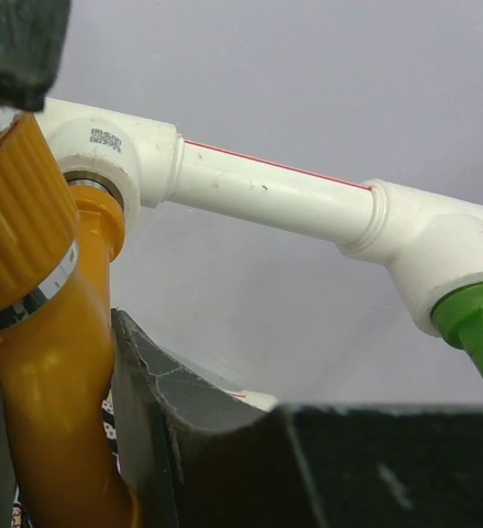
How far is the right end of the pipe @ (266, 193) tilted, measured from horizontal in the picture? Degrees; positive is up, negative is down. -15
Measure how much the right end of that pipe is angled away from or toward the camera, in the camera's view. Away by 23°
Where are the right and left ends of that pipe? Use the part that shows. (370, 220) and (175, 169)
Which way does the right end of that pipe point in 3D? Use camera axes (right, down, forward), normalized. x=0.90, y=0.24, z=0.37
